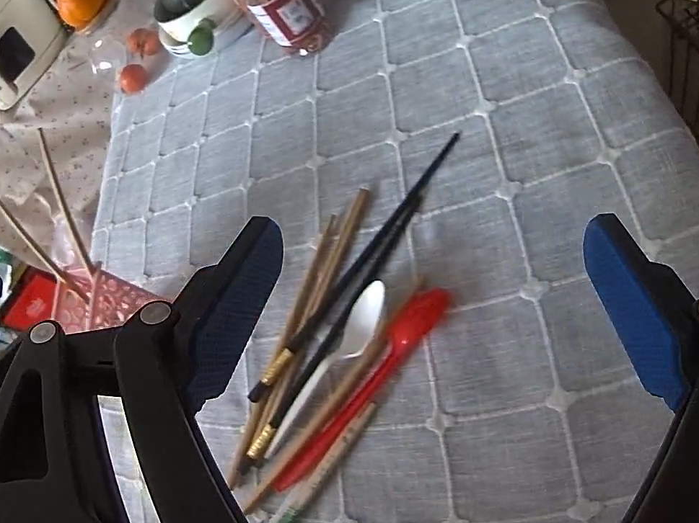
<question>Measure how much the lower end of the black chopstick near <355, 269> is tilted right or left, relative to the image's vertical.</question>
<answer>left by 38 deg</answer>
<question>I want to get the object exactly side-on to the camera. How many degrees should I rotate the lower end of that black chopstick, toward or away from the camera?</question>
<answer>turn it toward the camera by 3 deg</answer>
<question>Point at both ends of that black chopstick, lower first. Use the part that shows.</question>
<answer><249, 400> and <460, 133></answer>
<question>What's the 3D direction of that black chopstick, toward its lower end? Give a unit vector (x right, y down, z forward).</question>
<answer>[-0.61, 0.79, 0.04]</answer>
